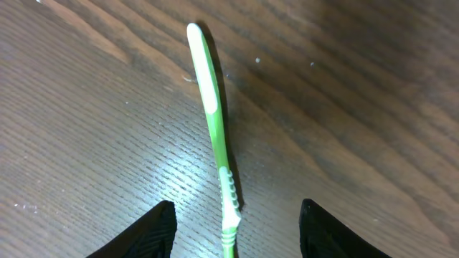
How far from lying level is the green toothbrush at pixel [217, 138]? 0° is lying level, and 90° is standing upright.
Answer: 2 degrees.
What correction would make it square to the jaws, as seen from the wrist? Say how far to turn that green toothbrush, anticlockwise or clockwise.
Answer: Turn it 11 degrees clockwise.
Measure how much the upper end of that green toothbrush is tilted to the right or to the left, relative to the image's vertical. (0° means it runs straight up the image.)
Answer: 10 degrees left.
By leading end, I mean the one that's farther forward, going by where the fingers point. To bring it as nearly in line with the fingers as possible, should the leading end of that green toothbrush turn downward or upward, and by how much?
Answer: Turn it 72 degrees down.
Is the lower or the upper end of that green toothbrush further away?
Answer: Lower.
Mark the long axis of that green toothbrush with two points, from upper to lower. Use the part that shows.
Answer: [196, 22] and [239, 256]
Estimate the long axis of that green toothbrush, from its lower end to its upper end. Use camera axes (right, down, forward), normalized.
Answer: [-0.17, -0.98, -0.14]
